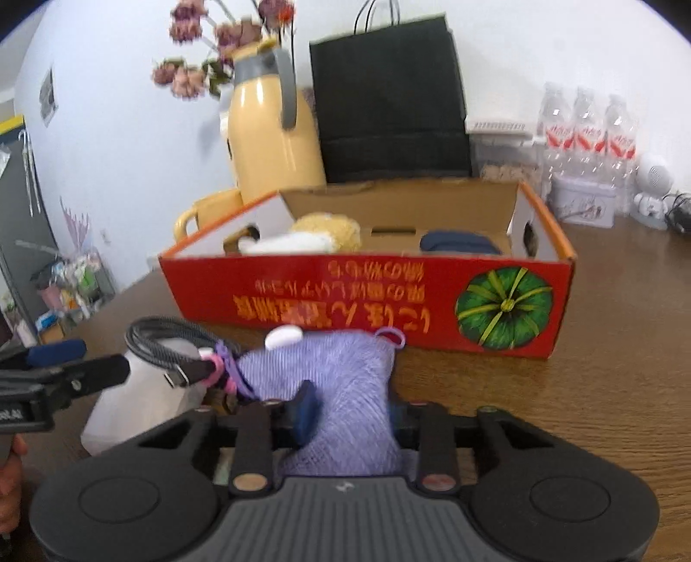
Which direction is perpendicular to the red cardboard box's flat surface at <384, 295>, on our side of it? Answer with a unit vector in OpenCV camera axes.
[-0.34, 0.51, -0.79]

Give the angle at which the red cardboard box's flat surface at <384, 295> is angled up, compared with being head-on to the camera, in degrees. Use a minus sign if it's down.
-34

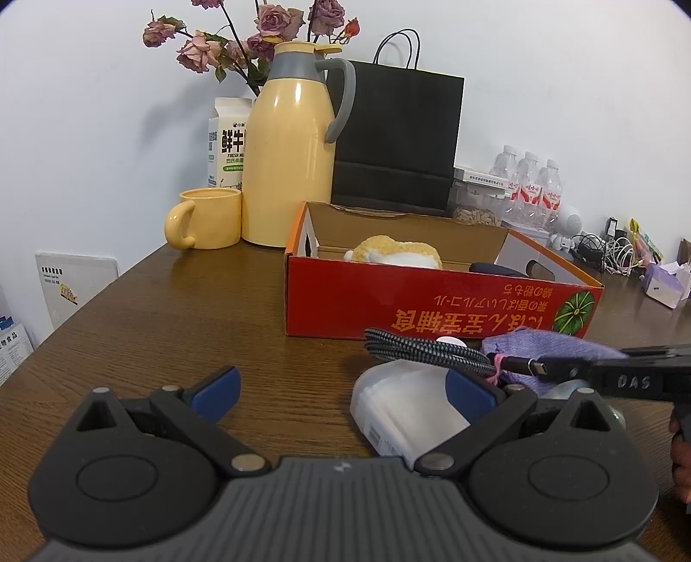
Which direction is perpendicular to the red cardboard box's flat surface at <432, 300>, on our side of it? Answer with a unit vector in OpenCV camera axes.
[0.06, 0.45, -0.89]

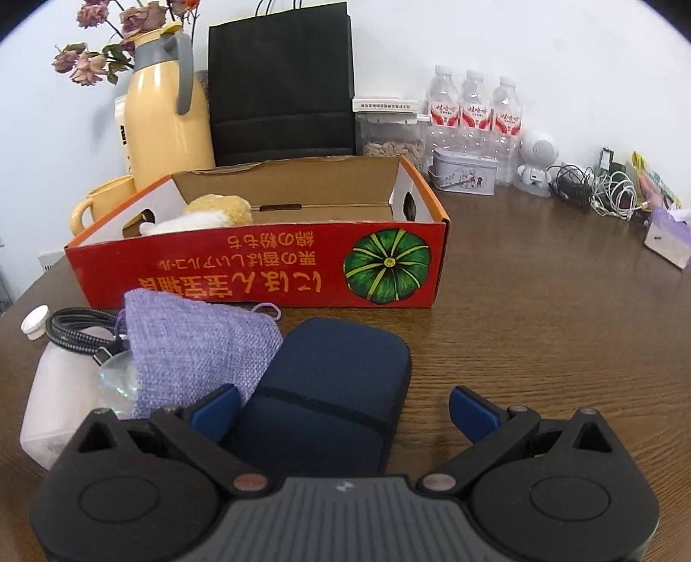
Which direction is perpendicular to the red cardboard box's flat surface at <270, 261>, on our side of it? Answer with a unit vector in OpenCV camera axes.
[-0.02, 0.58, -0.82]

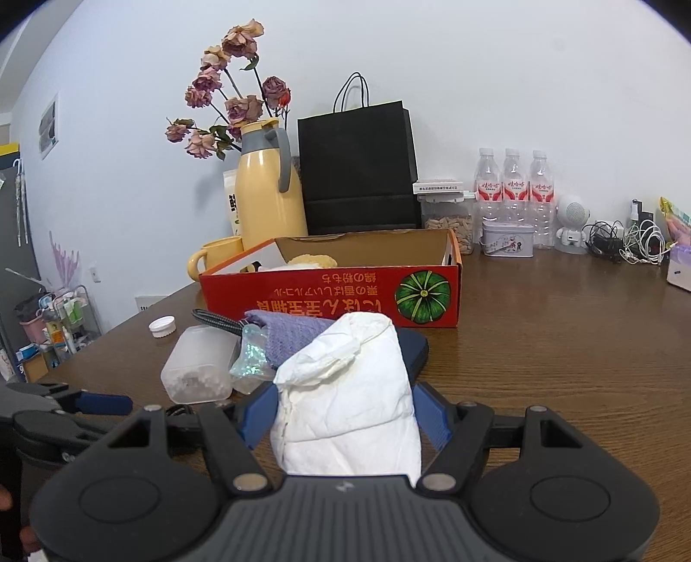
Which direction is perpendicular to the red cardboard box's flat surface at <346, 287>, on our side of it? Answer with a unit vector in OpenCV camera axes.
[-0.26, 0.37, -0.89]

